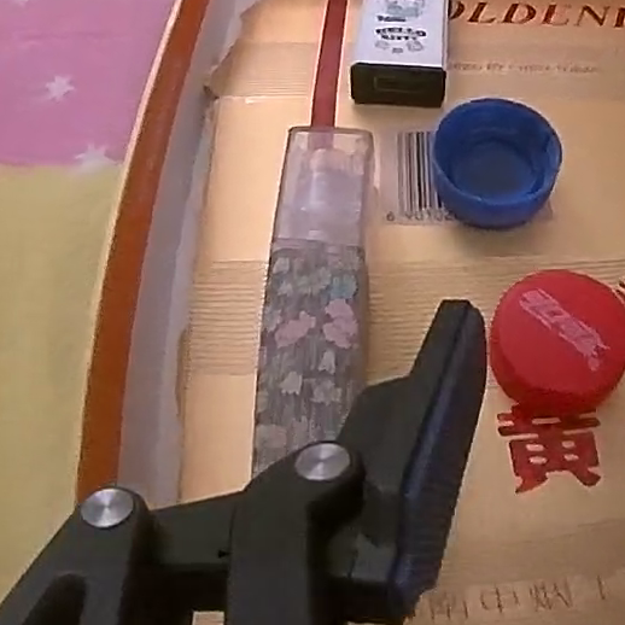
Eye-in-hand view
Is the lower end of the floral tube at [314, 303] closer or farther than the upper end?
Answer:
closer
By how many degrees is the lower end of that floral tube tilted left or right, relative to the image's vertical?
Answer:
6° left
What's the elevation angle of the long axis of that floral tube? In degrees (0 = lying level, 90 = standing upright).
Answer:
3°
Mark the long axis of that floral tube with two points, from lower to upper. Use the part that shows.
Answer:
[300, 480] and [340, 127]
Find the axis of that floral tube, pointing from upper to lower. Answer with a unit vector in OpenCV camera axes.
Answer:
[-0.12, 0.90, -0.43]
